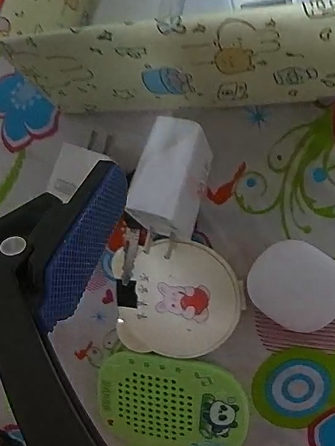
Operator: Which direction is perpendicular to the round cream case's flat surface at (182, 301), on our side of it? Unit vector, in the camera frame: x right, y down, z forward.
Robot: (-0.29, -0.15, -0.94)
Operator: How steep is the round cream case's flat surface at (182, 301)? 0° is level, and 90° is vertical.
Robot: 2°
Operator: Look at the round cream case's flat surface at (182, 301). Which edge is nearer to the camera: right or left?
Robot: right
